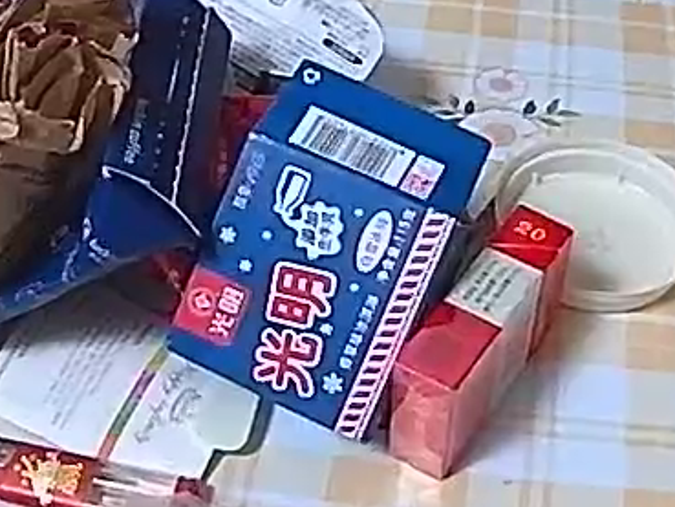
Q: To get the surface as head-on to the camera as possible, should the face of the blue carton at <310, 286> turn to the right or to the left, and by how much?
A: Turn it 15 degrees to the right
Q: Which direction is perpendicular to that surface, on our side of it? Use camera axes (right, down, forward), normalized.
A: x=-0.23, y=0.02, z=-0.97
